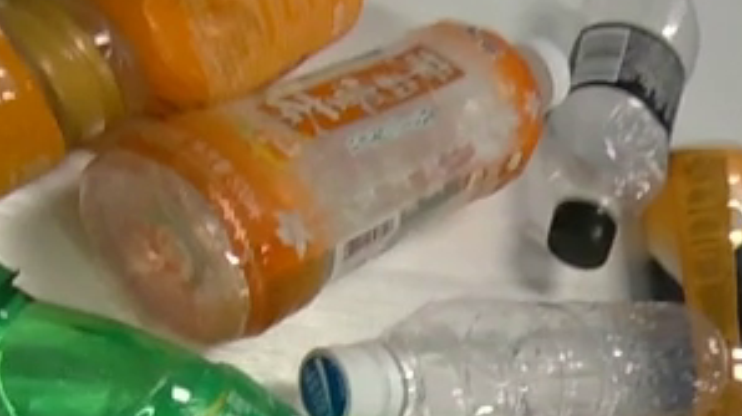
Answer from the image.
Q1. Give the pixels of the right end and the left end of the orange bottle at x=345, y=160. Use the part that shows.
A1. x=563, y=53 and x=117, y=275

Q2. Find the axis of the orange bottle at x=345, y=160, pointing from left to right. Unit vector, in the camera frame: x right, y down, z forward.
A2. [0.65, -0.38, 0.66]

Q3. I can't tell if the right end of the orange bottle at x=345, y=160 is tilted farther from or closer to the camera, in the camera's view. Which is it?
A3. farther from the camera

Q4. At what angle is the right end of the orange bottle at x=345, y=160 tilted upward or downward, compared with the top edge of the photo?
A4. upward by 27°

